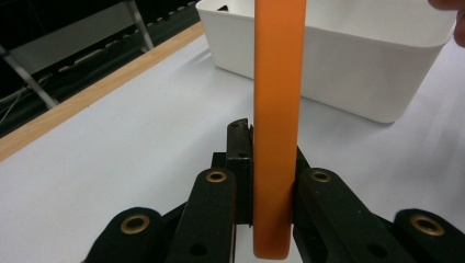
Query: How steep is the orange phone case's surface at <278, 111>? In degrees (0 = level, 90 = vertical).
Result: 56°
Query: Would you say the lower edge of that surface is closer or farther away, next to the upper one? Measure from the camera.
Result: farther away
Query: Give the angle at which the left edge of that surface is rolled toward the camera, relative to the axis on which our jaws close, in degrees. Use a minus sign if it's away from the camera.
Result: -5
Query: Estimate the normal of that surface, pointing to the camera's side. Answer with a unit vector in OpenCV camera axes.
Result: x=-0.09, y=0.23, z=-0.97
